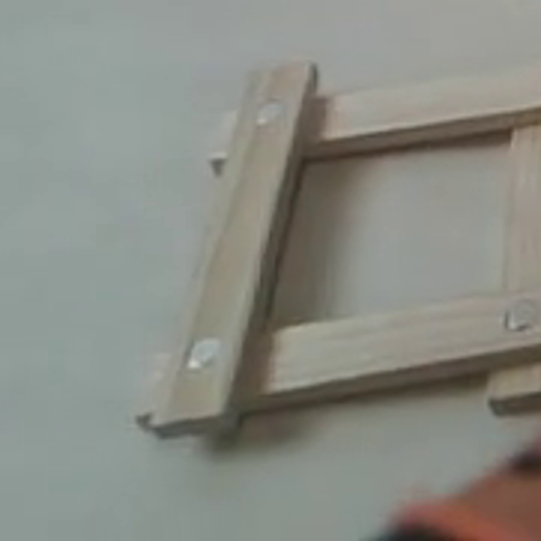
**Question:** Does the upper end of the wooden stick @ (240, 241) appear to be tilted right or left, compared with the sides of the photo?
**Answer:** Right

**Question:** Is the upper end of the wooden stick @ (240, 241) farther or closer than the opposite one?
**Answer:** Farther

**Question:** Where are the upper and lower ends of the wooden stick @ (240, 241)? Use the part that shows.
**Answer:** (289, 61) and (187, 437)

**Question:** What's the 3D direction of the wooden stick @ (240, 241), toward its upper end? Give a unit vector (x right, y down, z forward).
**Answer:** (0.14, -0.80, 0.59)

